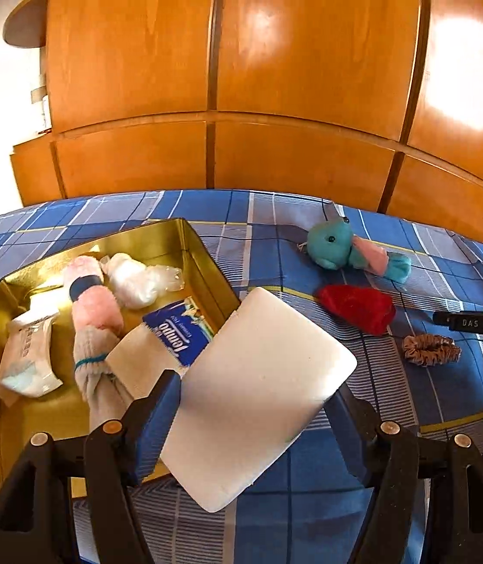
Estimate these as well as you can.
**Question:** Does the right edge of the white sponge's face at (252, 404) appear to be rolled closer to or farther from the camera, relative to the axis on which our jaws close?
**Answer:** Closer

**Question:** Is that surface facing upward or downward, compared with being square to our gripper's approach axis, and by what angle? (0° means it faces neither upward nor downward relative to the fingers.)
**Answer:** Up by 38°

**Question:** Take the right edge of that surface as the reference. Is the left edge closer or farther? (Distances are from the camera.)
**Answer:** Farther

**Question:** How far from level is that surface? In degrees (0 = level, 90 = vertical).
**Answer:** 28°

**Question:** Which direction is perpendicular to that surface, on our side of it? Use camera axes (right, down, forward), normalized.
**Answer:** [-0.26, -0.44, -0.86]

